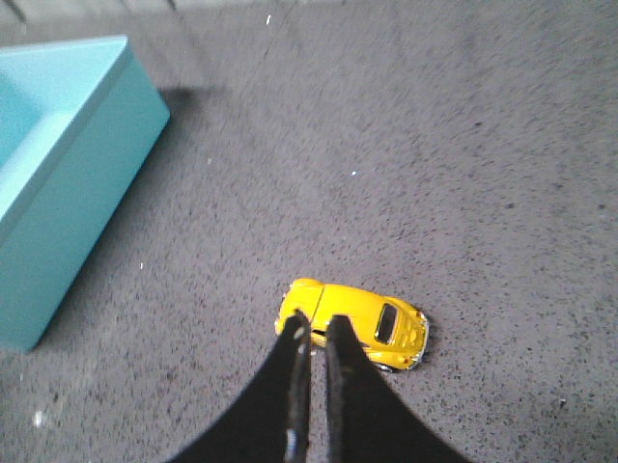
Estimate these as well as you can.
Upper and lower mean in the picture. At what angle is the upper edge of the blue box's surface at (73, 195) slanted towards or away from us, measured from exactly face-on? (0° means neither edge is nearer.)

Towards by 9 degrees.

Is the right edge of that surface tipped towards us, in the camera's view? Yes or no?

No.

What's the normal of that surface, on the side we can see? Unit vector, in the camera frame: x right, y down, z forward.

(0.95, 0.14, -0.29)

